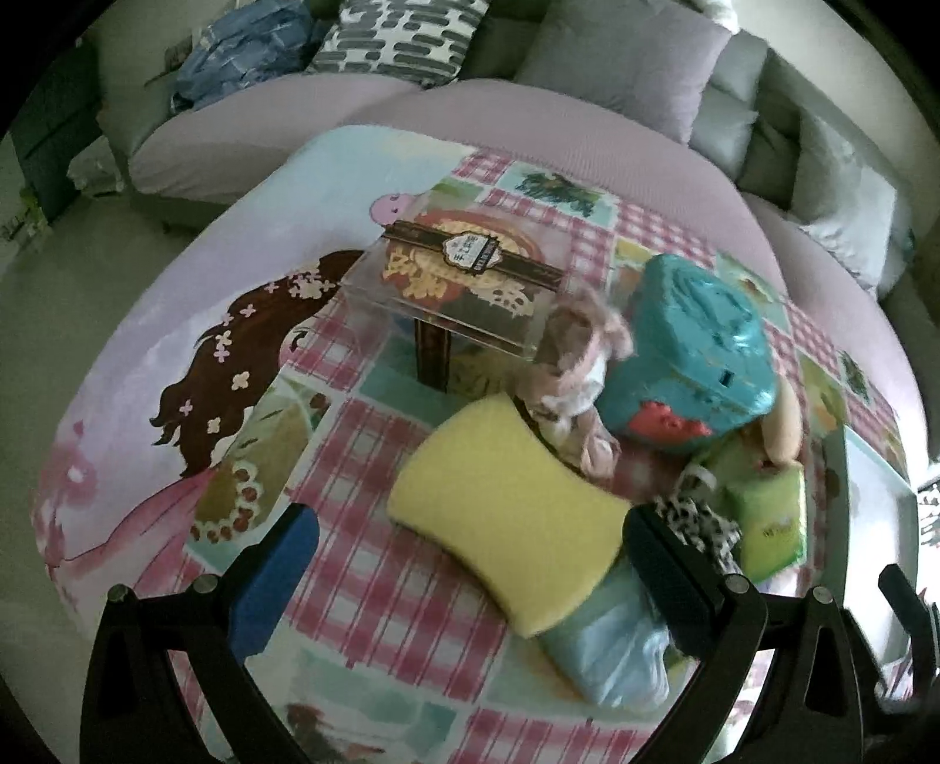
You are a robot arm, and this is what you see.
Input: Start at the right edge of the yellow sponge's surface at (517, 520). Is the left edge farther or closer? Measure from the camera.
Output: Closer
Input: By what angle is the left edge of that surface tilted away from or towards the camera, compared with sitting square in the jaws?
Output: Towards the camera by 7°
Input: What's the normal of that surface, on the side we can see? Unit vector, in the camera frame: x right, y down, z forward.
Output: x=0.15, y=-0.45, z=-0.88
